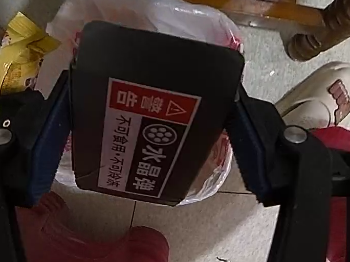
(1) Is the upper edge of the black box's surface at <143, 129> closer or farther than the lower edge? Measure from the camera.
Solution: Closer.
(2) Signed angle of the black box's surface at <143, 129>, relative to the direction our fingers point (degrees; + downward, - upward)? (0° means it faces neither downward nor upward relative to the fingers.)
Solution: 10
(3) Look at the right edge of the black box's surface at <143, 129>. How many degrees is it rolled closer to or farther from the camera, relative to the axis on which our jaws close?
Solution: 7 deg closer to the camera.
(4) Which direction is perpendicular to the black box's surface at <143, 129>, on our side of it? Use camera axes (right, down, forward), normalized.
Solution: (-0.06, 0.75, -0.66)
